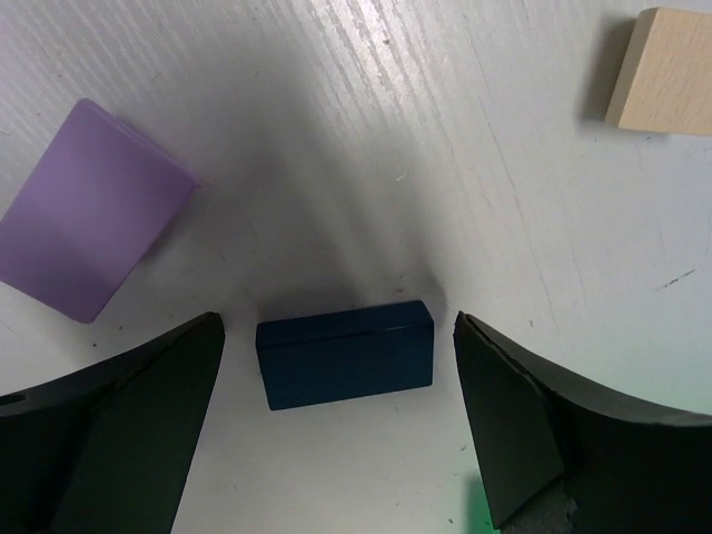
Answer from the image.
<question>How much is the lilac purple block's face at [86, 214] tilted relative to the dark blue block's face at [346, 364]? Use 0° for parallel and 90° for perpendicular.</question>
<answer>1°</answer>
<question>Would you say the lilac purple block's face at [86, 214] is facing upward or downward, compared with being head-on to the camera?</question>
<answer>down</answer>
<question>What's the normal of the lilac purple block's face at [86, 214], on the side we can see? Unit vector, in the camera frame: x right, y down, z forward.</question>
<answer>x=0.13, y=0.42, z=-0.90</answer>
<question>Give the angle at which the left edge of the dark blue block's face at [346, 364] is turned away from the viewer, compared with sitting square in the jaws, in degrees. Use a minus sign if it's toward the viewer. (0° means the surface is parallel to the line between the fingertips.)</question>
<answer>-8</answer>
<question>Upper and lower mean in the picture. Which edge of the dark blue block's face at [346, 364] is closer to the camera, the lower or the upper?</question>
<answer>upper</answer>
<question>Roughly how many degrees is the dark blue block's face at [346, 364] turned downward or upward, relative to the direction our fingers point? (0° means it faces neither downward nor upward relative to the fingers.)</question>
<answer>up by 24°</answer>
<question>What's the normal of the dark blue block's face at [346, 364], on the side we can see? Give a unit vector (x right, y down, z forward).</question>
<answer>x=0.14, y=0.44, z=-0.89</answer>
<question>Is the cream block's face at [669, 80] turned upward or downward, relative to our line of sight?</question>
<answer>down</answer>
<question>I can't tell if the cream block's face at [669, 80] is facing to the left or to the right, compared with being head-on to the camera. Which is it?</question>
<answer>right</answer>
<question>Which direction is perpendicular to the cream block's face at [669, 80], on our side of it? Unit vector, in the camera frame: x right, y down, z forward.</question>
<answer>x=0.14, y=0.42, z=-0.90</answer>
